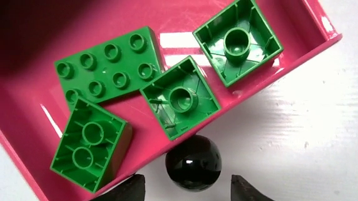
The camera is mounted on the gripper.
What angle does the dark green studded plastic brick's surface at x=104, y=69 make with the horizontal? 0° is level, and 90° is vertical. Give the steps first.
Normal (right, down, forward): (-0.23, -0.05, -0.97)
Up: (-0.31, -0.16, -0.94)
Result: 8°
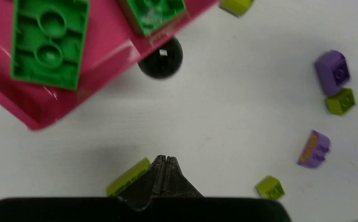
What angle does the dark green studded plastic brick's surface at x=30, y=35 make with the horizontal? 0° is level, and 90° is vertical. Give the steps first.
Normal (right, down, forward): (0.41, 0.22, -0.89)
Up: (0.33, 0.15, -0.93)
Result: 7°
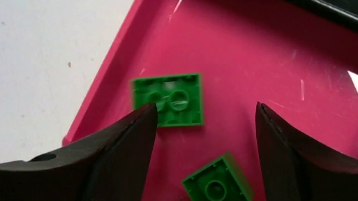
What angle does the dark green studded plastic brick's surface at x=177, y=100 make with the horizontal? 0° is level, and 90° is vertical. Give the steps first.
Normal (right, down, forward): (-0.29, -0.05, -0.96)
Up: (-0.23, -0.20, -0.95)
Result: 9°
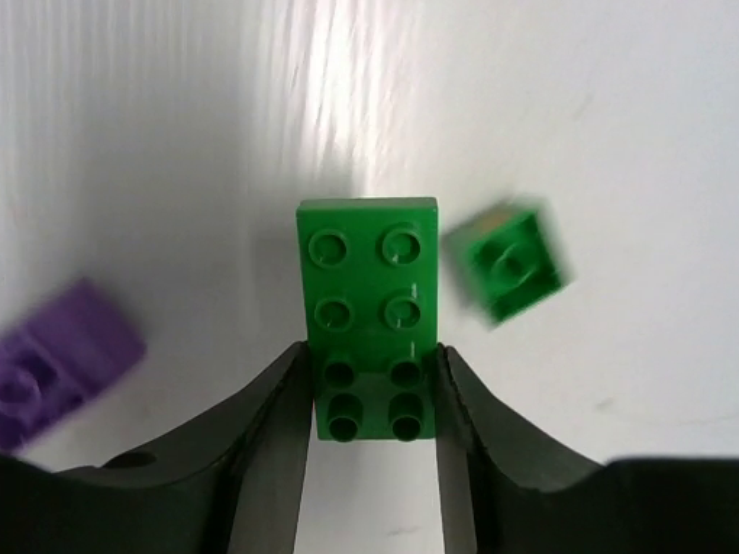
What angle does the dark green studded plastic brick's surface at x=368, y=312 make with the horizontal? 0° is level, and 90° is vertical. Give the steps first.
Normal (right, down, forward): (0.02, 0.35, -0.94)
Up: (0.18, 0.24, -0.95)
Result: 12°
